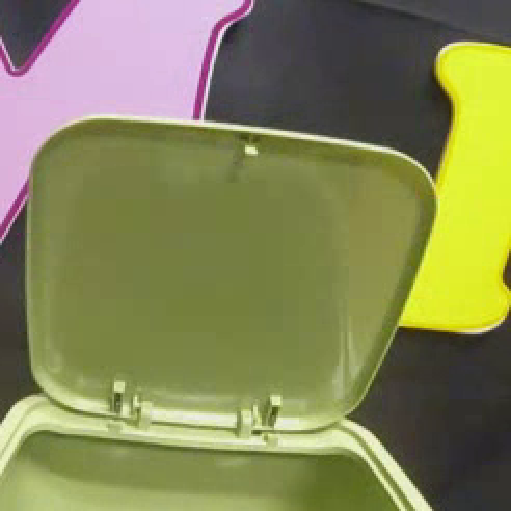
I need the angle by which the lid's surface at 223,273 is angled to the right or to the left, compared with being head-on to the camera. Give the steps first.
Normal (right, down, forward): (0.08, 0.45, -0.89)
Result: right by 2°
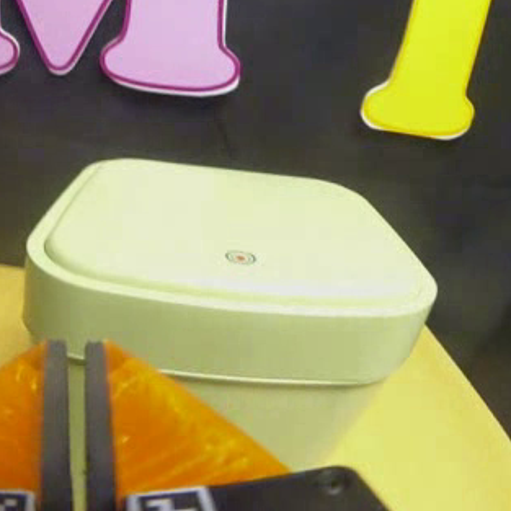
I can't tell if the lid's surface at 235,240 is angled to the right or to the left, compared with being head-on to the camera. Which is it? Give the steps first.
Normal (right, down, forward): (0.19, -0.88, -0.44)
Result: right
